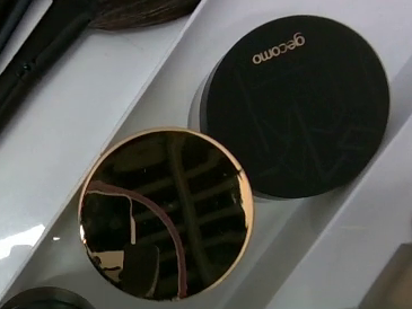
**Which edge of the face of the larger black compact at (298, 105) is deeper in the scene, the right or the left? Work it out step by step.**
Normal (right, down, forward): [0.25, -0.14, -0.96]
Result: The right edge.

